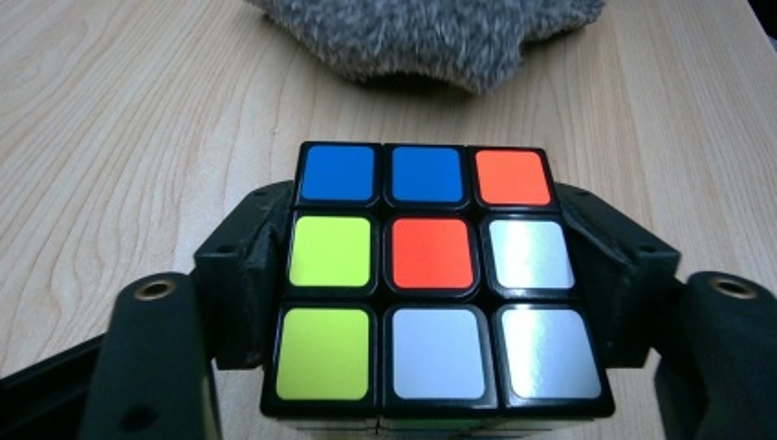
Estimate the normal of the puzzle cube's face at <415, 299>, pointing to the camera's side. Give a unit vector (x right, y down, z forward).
(-0.01, -0.57, -0.82)

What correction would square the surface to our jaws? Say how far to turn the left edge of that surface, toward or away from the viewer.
Turn it 1 degree toward the viewer.

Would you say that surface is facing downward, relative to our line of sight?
No.

